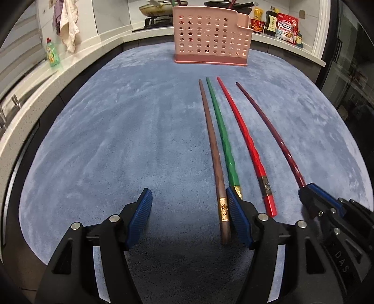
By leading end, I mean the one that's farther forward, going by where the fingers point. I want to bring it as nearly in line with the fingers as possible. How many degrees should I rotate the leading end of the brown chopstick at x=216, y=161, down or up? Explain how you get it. Ends: upper x=199, y=79; lower x=227, y=244
Axis, lower to upper (right, down, forward): (-0.03, -0.82, 0.58)
Fingers: (-0.01, -0.27, 0.96)
Result: turn it 39 degrees down
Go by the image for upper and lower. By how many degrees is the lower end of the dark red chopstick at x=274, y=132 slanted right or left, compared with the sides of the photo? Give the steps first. Ends: lower x=303, y=186; upper x=236, y=82
Result: 33 degrees right
